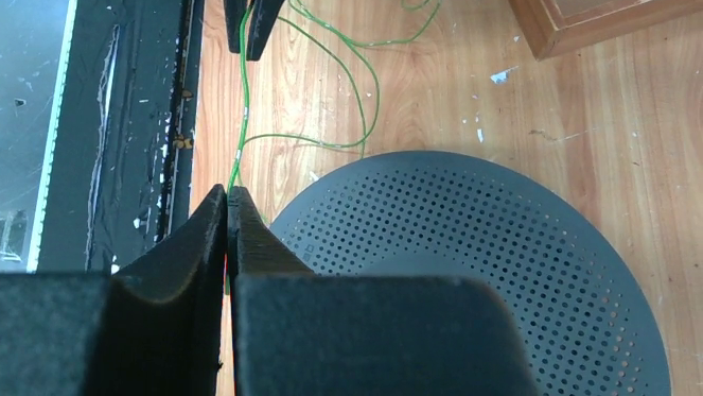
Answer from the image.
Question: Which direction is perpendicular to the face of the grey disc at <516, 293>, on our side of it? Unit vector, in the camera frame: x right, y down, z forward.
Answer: (-0.13, -0.09, -0.99)

